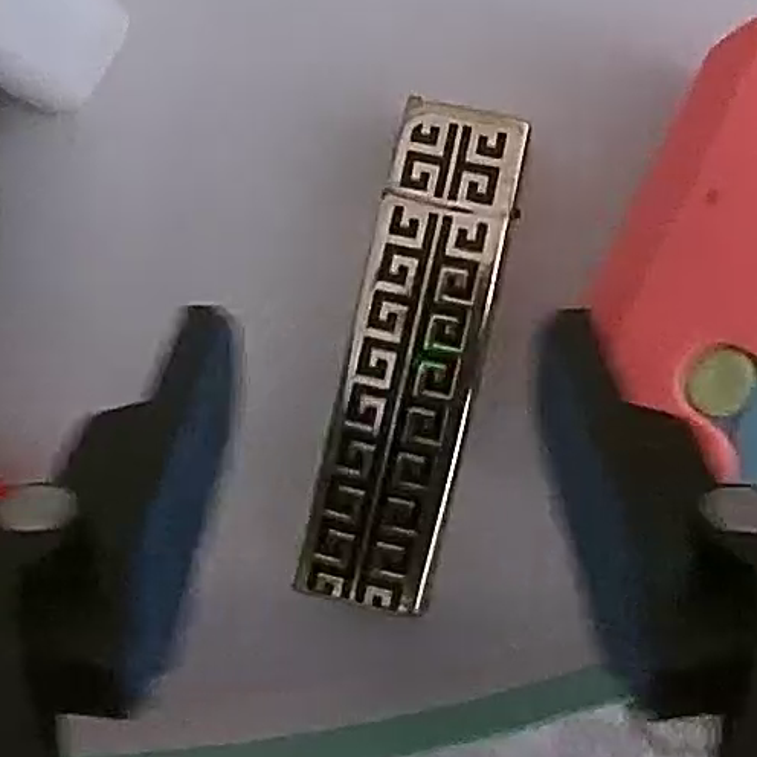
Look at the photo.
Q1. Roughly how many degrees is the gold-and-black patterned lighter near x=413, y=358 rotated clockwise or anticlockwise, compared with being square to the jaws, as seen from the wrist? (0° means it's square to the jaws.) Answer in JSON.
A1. {"direction": "clockwise", "degrees": 14}

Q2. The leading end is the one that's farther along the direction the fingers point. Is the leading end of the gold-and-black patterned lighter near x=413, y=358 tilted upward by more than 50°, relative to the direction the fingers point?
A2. Yes.

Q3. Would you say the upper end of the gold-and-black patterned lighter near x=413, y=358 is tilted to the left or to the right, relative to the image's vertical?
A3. Right.

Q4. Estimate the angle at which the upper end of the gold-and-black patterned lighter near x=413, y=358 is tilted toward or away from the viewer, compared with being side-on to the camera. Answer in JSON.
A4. {"direction": "toward", "degrees": 6}

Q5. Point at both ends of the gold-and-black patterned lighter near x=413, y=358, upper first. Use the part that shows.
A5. x=469, y=107 and x=352, y=606

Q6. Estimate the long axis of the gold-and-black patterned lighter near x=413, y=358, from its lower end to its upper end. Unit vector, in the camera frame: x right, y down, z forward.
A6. [0.22, -0.97, -0.13]

